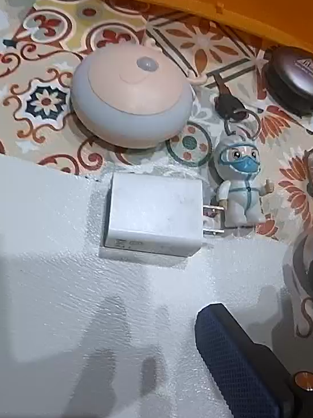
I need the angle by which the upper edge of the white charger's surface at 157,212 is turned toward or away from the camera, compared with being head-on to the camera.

Away by 19 degrees

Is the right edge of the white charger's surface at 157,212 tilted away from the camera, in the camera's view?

Yes

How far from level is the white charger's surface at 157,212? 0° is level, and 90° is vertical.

3 degrees

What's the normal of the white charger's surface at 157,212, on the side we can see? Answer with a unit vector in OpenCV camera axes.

(0.18, -0.33, -0.93)

